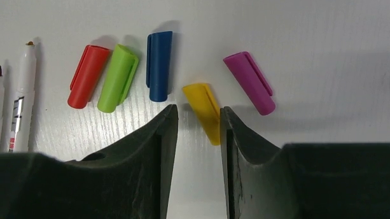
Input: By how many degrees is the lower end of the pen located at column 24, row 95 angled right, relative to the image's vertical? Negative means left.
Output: -7
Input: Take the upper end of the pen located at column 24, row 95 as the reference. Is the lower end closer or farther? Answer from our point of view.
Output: farther
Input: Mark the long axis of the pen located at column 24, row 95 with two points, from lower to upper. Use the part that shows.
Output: column 17, row 152 and column 31, row 41
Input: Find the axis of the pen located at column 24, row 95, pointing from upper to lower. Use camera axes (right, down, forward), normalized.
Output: [-0.23, 0.92, 0.30]
